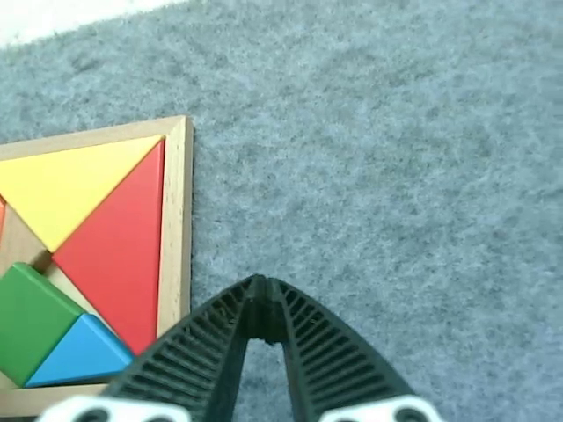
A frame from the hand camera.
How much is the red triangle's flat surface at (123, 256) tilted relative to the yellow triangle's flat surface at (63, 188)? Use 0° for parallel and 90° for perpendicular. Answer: 1 degree.
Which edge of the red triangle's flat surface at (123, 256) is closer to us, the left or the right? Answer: Right.
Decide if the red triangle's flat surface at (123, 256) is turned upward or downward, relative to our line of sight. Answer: Up.
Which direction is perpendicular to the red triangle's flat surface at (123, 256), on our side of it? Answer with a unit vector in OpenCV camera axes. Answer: x=-0.20, y=-0.30, z=-0.93
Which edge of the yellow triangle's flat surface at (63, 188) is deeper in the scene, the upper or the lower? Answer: Upper.
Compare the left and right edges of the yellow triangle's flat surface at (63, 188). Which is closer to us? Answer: Right.
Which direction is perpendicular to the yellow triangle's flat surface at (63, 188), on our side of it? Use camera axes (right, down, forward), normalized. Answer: x=-0.20, y=-0.31, z=-0.93
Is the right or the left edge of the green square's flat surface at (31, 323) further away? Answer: Left.
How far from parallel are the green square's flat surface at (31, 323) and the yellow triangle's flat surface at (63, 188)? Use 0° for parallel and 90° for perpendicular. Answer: 3 degrees.
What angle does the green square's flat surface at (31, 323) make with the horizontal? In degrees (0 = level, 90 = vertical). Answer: 3 degrees.
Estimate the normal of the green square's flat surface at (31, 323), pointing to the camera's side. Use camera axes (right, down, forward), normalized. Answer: x=-0.17, y=-0.27, z=-0.95
